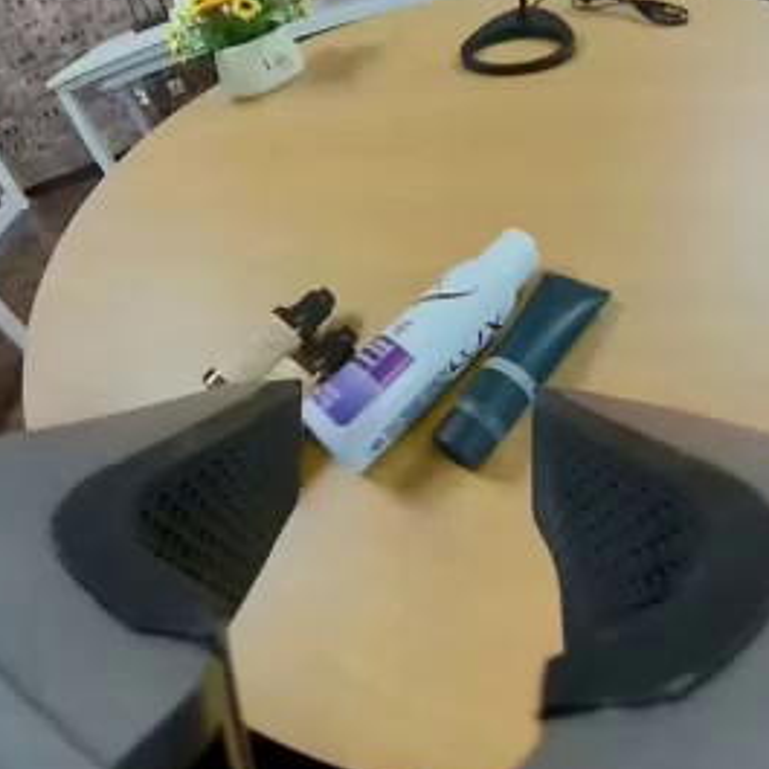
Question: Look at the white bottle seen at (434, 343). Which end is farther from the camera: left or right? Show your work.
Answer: Ends: left (323, 446); right (534, 240)
Axis, right to left (right, down, forward): (-0.72, 0.66, -0.22)
Result: right

